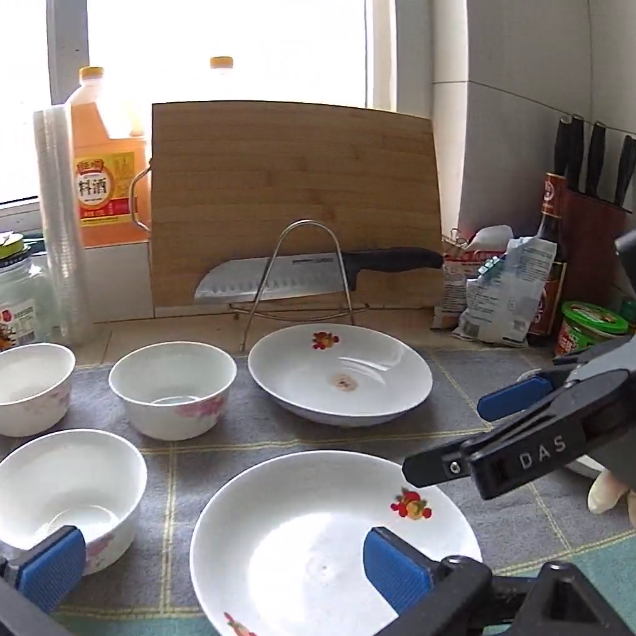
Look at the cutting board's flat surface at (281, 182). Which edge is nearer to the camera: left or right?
The left edge.
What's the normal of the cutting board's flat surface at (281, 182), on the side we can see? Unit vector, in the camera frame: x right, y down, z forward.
x=0.24, y=0.02, z=-0.97
